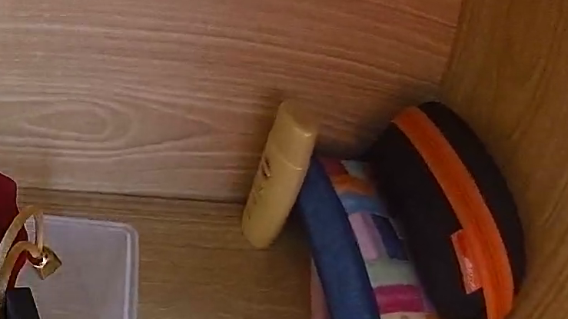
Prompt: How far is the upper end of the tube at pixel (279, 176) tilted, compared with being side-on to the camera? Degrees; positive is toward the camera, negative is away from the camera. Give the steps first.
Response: Ends: upper (302, 103); lower (252, 247)
Axis, lower to upper (right, down, forward): x=0.30, y=-0.82, z=-0.49
Result: 32

